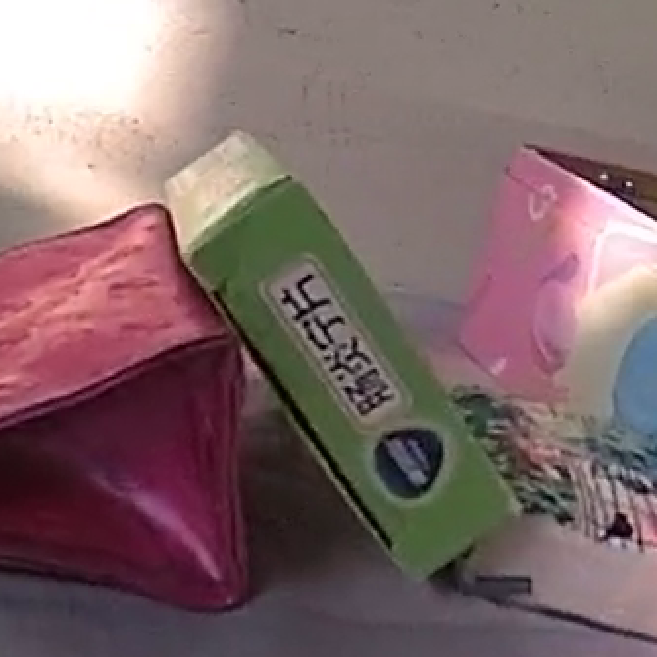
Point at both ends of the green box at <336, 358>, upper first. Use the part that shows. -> <201, 158> and <467, 561>
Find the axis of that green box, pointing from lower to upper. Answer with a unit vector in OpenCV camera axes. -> x=-0.53, y=-0.81, z=-0.23
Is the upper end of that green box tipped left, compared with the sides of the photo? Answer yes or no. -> yes
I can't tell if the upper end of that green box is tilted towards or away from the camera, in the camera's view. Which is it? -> towards
